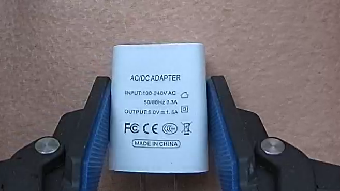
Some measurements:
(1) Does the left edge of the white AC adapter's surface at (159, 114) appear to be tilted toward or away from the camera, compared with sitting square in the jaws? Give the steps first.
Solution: Normal (right, down, forward): x=-0.11, y=-0.11, z=-0.99
Line between the fingertips: x=1.00, y=0.00, z=0.04
Result: away
